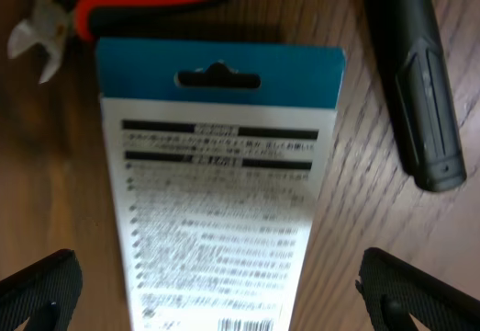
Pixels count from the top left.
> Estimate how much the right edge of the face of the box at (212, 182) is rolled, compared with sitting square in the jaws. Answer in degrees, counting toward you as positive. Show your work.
Normal (right, down, forward): x=0.00, y=0.44, z=-0.90
Line between the fingertips: x=1.00, y=0.01, z=0.08
Result: 4
